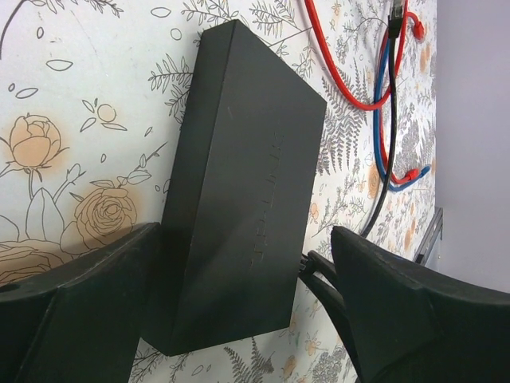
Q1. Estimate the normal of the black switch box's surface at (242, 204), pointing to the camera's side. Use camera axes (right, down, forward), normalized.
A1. [0.76, 0.08, -0.64]

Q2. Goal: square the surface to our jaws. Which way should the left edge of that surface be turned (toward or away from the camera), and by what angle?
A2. Turn it away from the camera by 49 degrees

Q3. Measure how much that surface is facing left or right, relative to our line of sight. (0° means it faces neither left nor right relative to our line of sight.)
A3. Right by 48 degrees

